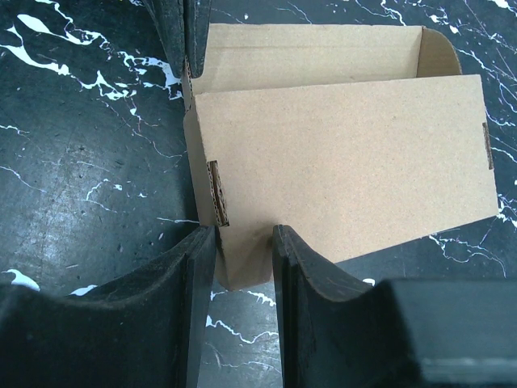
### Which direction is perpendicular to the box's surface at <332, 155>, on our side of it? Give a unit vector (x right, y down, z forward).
x=0.32, y=-0.03, z=-0.95

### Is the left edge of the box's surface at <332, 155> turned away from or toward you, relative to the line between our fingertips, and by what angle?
toward me by 17°

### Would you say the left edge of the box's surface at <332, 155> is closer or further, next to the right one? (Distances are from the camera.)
closer

